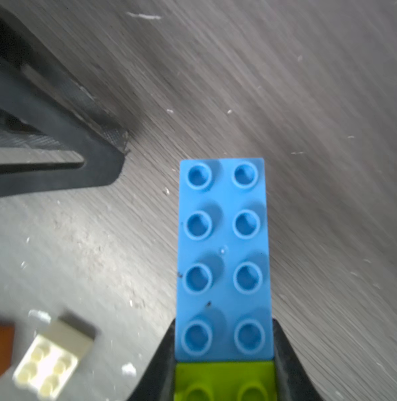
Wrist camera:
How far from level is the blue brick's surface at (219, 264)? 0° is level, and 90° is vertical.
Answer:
19°
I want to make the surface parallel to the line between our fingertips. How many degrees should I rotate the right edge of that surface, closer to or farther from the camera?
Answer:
turn it farther from the camera by 2°
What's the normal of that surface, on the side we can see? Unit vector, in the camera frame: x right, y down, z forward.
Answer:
(-0.19, -0.24, -0.95)
